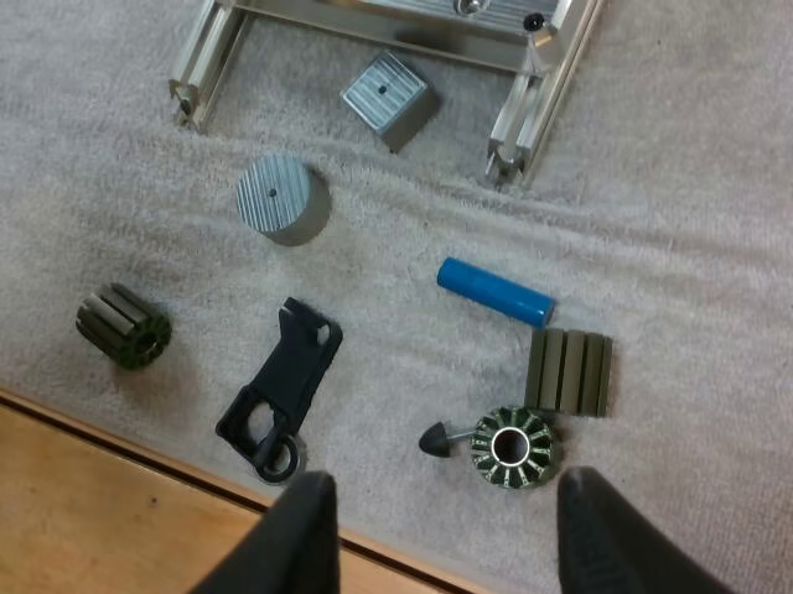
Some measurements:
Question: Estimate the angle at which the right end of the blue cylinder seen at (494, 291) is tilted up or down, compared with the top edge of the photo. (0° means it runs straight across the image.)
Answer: 23° down

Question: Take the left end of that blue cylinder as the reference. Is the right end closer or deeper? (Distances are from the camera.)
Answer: closer

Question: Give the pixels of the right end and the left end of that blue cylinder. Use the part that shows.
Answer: (551, 315) and (439, 268)

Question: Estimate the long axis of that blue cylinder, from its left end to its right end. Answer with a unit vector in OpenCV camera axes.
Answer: [0.83, 0.38, -0.41]

